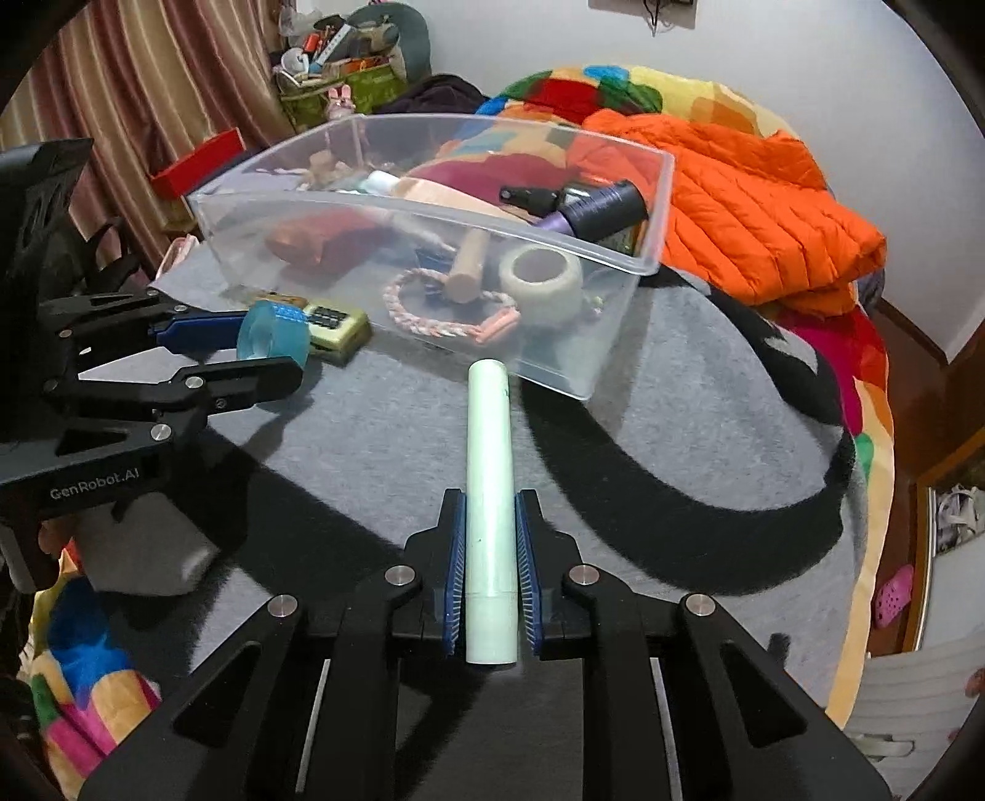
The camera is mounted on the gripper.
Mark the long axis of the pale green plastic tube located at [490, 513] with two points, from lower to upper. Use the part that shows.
[495, 665] and [485, 360]

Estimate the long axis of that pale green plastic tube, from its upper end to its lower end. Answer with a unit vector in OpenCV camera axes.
(0.04, 0.80, -0.60)

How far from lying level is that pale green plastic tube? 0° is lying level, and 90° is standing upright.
1 degree

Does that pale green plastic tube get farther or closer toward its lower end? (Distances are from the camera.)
Closer

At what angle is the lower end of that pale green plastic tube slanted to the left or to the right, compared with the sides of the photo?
2 degrees right

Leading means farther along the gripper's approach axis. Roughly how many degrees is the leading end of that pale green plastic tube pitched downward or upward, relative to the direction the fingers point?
40 degrees up

